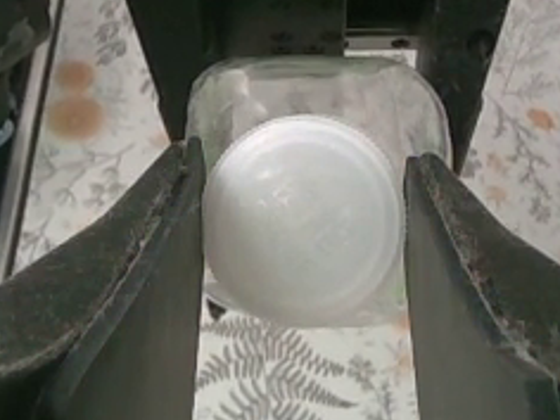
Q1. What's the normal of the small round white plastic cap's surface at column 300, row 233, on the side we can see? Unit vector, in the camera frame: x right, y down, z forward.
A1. x=-0.02, y=0.29, z=-0.96

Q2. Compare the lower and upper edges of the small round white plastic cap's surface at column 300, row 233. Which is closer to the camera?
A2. Upper.

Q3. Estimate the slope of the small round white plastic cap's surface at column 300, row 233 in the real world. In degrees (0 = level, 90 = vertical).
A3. 53°.

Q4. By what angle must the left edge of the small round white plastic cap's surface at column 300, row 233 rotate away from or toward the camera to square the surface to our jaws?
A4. Turn it away from the camera by 1°.

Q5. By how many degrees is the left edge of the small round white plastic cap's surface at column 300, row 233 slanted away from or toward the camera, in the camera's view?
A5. 0°.

